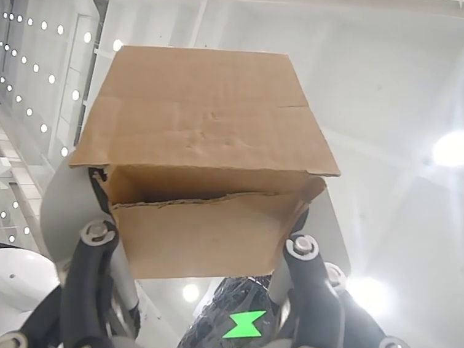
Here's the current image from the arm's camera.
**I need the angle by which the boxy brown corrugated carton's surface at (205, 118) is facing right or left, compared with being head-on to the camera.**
right by 5 degrees

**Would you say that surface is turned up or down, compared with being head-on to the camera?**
up

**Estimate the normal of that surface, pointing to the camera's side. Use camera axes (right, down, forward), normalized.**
x=0.12, y=-0.64, z=-0.76

